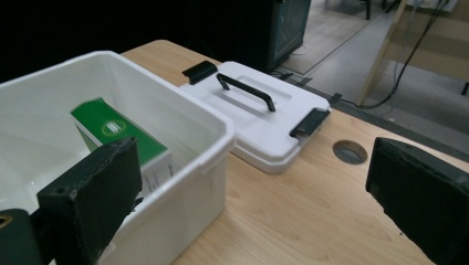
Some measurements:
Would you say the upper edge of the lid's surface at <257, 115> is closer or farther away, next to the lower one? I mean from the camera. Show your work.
Normal (right, down, forward): [0.01, -0.72, -0.70]
Result: Farther away

